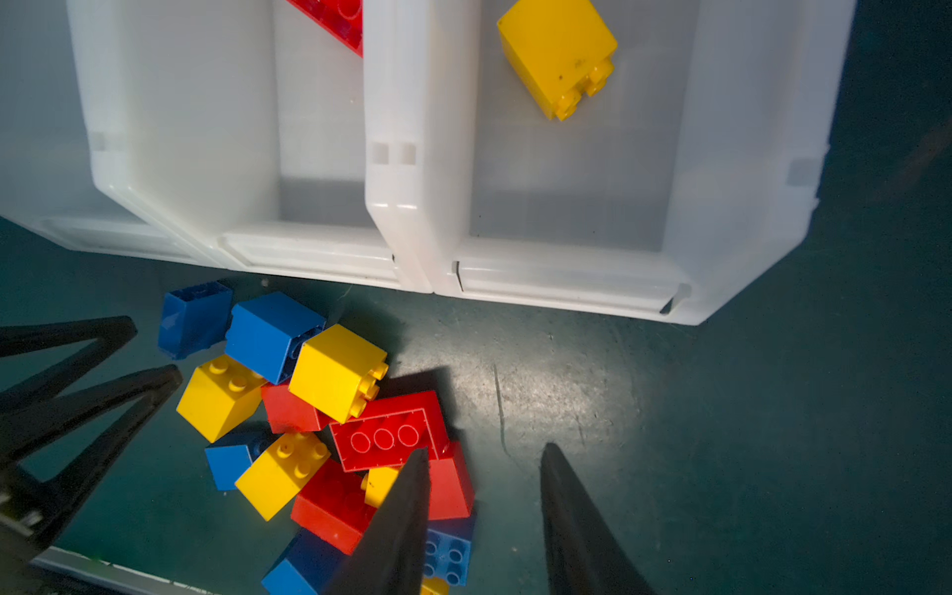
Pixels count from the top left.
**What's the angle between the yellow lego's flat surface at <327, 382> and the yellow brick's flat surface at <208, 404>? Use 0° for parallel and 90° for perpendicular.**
0°

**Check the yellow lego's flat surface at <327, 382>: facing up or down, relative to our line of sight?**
down

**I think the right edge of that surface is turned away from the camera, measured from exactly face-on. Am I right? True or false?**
false

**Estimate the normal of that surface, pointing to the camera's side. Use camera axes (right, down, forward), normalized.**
(-0.19, 0.20, -0.96)

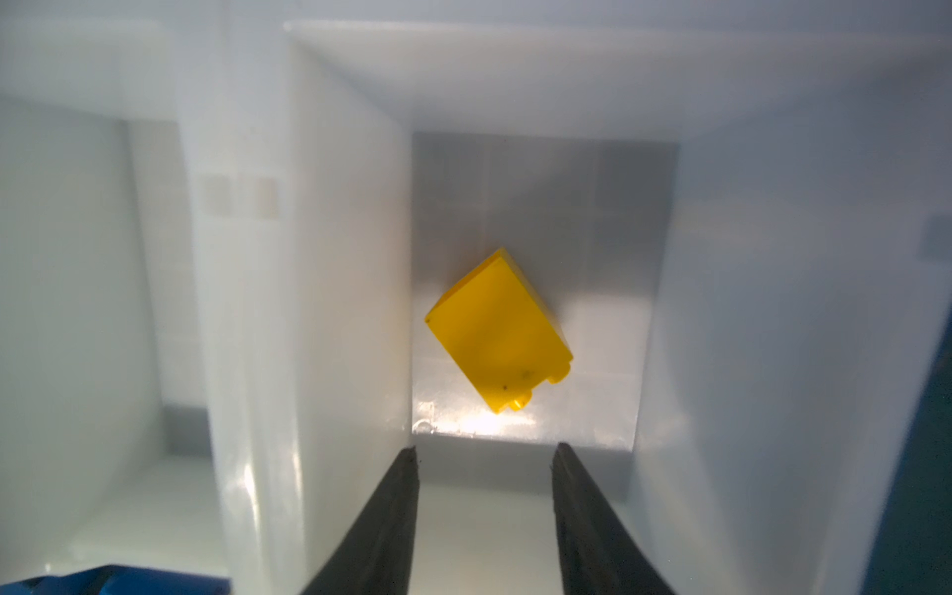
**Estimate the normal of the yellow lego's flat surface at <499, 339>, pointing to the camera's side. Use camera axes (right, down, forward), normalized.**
(-0.05, 0.23, -0.97)

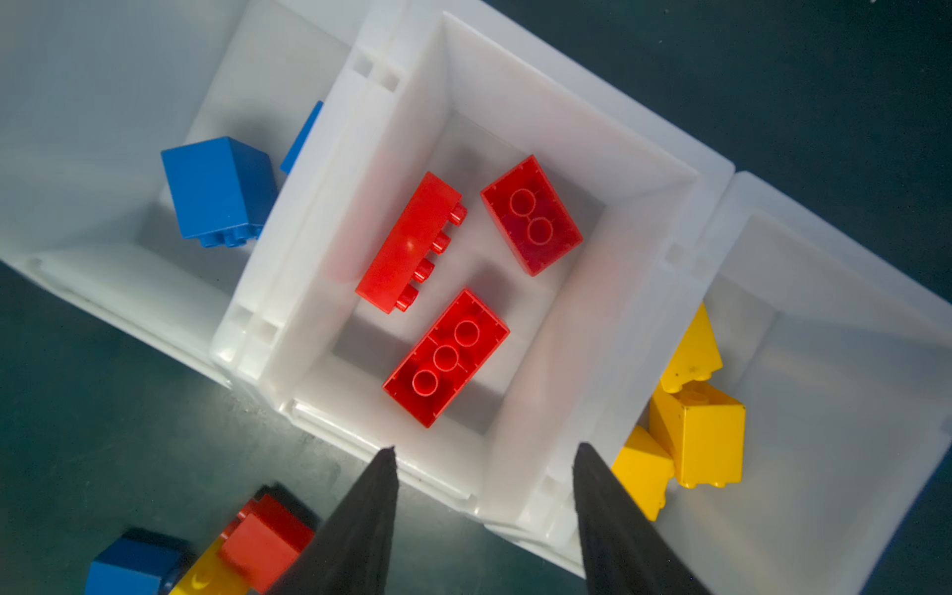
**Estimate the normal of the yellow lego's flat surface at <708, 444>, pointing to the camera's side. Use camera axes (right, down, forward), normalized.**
(0.04, 0.13, -0.99)

